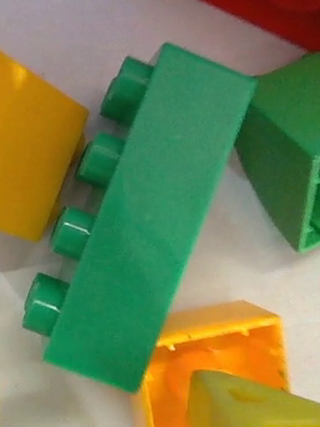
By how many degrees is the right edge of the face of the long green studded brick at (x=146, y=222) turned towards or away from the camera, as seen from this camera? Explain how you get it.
Normal (right, down, forward): [0.21, 0.01, -0.98]
Result: 11 degrees away
